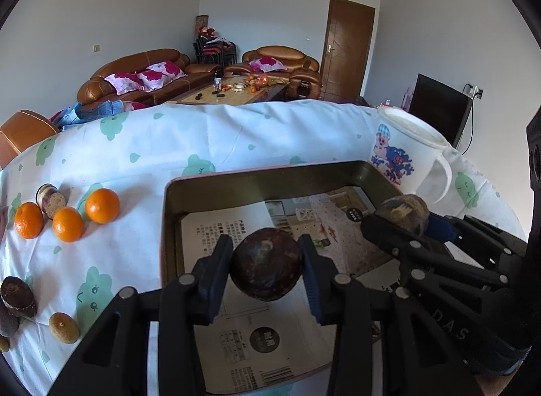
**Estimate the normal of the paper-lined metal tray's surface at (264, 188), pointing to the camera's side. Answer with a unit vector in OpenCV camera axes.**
(0.31, 0.75, -0.59)

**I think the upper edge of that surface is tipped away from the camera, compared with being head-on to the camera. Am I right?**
no

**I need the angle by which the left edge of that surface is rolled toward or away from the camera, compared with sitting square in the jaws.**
16 degrees toward

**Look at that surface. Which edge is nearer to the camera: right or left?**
left

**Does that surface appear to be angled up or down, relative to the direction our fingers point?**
down

